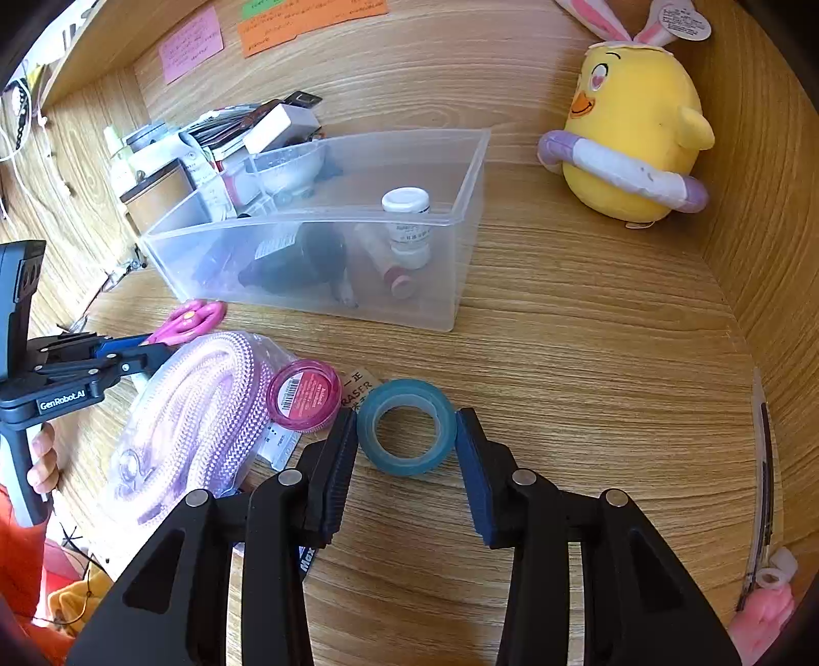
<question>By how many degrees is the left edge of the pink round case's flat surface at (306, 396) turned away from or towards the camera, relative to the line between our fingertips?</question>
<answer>Away from the camera by 7°.</answer>
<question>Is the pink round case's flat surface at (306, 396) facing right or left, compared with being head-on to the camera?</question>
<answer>Left.</answer>
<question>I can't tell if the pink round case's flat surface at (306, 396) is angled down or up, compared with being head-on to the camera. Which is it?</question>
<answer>Up.</answer>
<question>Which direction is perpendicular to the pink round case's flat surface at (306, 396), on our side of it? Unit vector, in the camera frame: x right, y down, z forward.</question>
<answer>[-0.09, -0.63, -0.77]</answer>
